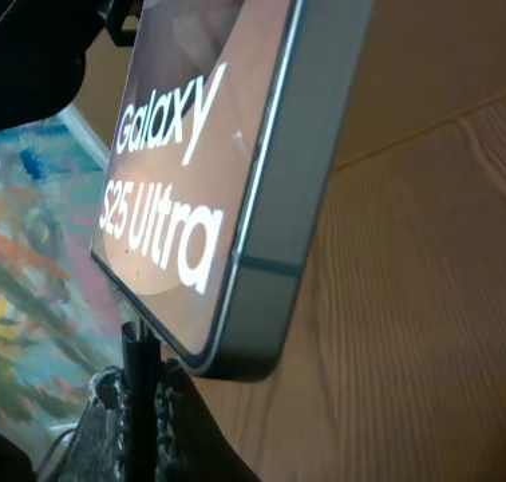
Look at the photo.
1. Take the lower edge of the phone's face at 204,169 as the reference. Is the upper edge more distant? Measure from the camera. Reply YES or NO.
YES
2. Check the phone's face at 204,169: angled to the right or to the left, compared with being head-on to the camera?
Left.
